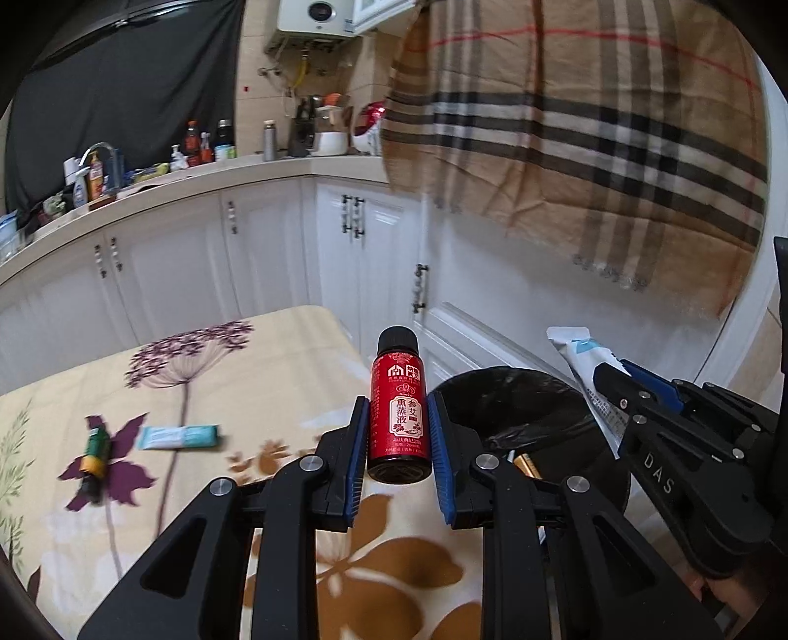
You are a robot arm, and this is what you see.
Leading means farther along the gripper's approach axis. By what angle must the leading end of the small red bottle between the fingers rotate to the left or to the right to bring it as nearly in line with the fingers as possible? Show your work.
Ends: upper (396, 326); lower (400, 483)
Axis, lower to upper (right, down, forward): (-0.01, -0.65, 0.76)
Fingers: (0.00, -0.23, 0.97)
Result: Turn it 1° right

